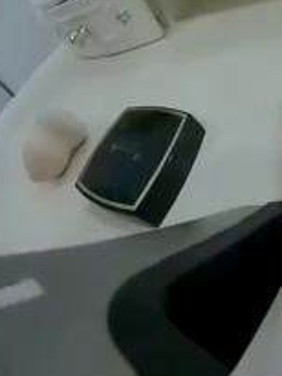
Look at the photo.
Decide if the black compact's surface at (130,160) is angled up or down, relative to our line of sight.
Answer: up
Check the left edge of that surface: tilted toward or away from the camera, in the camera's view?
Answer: away
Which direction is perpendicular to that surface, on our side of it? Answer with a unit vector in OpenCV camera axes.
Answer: [-0.62, -0.42, -0.66]
